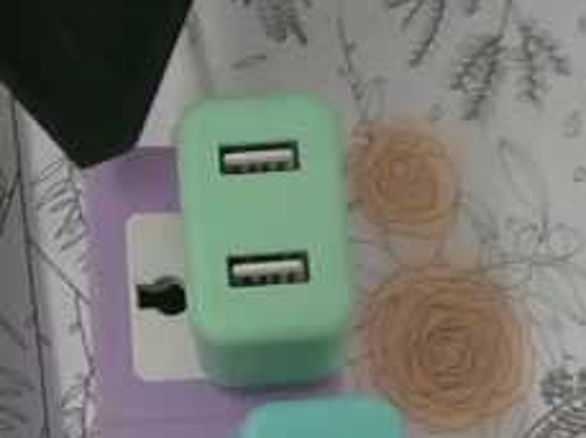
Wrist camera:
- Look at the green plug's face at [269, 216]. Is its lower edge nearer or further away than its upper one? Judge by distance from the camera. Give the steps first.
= Normal (right, down, forward): x=0.03, y=-0.32, z=-0.95
Result: nearer
